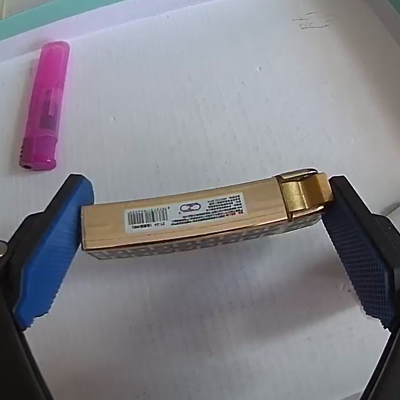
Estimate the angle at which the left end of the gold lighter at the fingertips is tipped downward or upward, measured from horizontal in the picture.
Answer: 10° down
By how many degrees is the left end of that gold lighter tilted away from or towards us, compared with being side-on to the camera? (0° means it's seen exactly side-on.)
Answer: 2° towards
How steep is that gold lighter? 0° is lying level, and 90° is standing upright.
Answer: 5°
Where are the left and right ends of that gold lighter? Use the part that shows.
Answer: <80, 236> and <331, 189>
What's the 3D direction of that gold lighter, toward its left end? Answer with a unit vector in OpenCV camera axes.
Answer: [-0.98, 0.18, -0.02]
